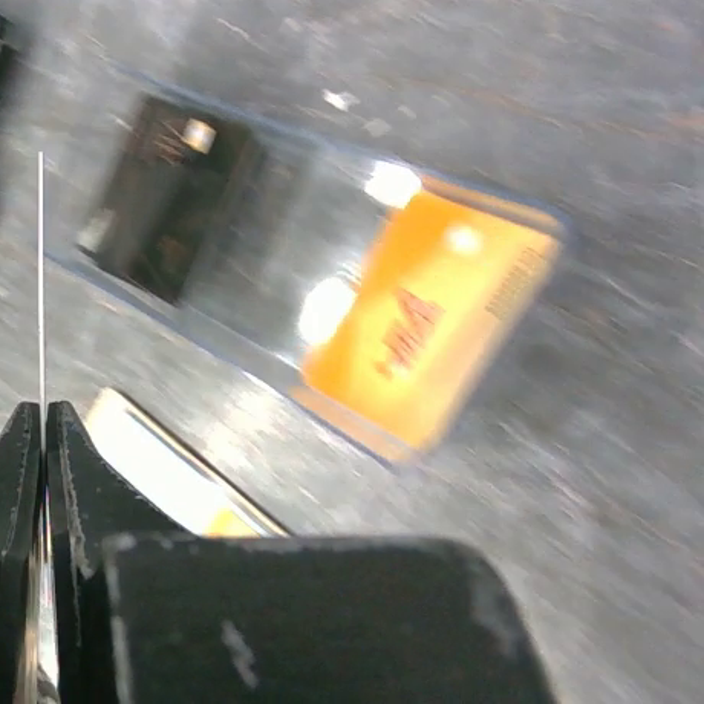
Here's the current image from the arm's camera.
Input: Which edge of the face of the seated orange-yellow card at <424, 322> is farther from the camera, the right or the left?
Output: left
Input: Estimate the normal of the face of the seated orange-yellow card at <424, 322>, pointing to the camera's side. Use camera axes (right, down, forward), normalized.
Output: (-0.28, -0.02, -0.96)
